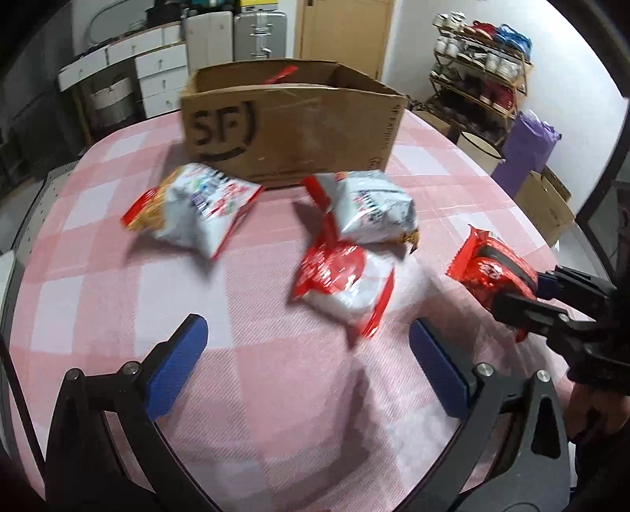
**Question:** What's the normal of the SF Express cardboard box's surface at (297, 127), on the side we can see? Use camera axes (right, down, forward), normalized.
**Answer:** [0.30, 0.81, -0.51]

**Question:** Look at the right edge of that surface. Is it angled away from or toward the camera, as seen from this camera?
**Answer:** Away.

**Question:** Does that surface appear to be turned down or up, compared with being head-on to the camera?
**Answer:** Down.

